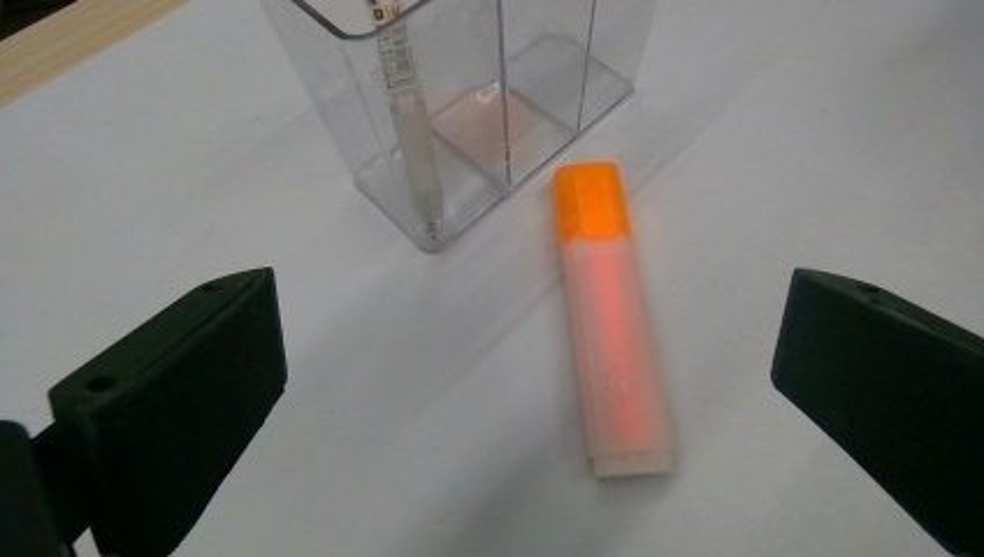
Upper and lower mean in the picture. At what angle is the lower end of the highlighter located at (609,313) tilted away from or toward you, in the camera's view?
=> 21° toward me
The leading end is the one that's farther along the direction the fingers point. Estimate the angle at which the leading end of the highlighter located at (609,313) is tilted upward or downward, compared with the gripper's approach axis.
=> 48° upward
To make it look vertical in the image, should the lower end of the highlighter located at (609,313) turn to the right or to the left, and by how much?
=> turn it 9° to the left
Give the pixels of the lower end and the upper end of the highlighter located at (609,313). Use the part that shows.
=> (634,474) and (585,161)
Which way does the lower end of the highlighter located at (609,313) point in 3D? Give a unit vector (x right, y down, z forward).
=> [0.05, 0.91, -0.42]
